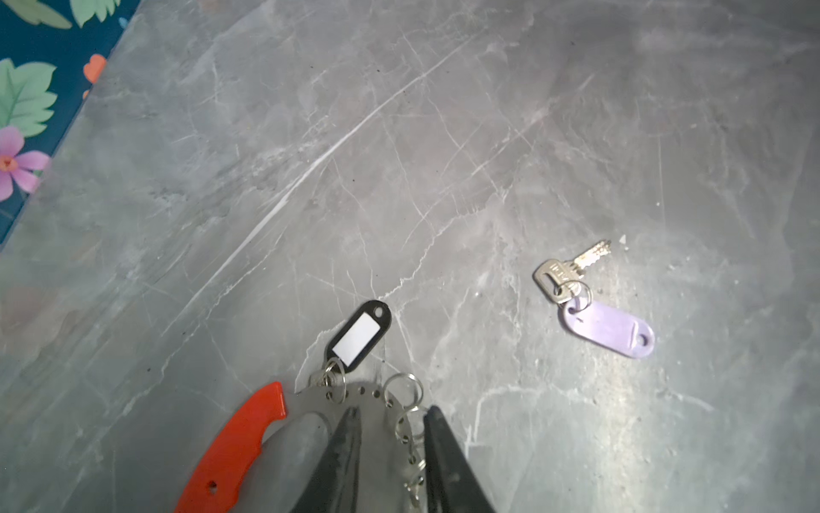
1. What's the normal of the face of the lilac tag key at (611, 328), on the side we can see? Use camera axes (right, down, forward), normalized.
[-0.03, -0.29, -0.96]
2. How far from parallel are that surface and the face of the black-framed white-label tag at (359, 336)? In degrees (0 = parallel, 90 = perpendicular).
4°
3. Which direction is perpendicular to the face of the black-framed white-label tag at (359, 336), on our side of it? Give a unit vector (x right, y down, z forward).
[-0.09, -0.34, -0.94]
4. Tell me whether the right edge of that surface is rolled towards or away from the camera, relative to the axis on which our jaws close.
towards the camera
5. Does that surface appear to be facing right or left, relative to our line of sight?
left
